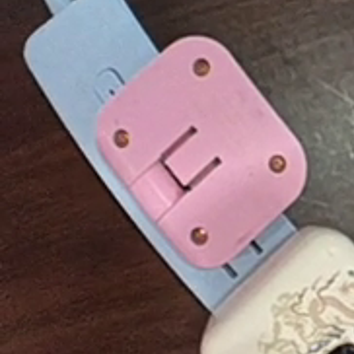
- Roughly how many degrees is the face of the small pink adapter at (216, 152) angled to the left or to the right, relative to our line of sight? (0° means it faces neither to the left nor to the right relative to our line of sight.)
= 6° to the left
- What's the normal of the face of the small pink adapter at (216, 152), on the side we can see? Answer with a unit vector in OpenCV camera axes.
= [-0.16, 0.04, -0.99]
